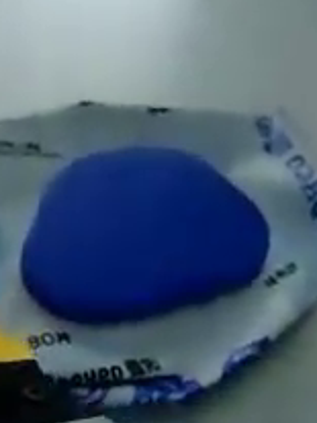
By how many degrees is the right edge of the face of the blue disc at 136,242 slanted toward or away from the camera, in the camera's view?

23 deg away from the camera

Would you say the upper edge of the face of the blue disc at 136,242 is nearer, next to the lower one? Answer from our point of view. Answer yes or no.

no

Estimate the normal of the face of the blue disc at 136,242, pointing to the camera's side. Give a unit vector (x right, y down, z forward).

(0.37, -0.55, -0.75)

